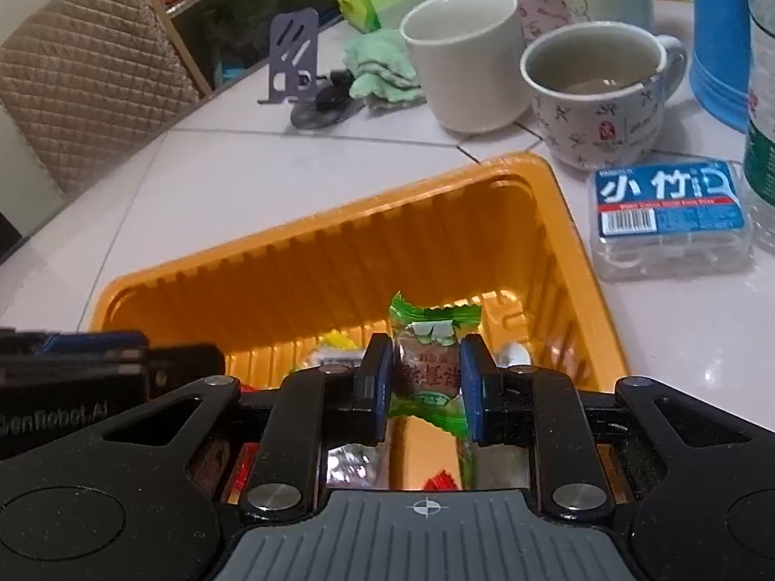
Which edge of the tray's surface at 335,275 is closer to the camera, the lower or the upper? The upper edge
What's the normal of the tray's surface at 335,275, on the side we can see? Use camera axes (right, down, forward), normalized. [-0.04, 0.63, -0.78]
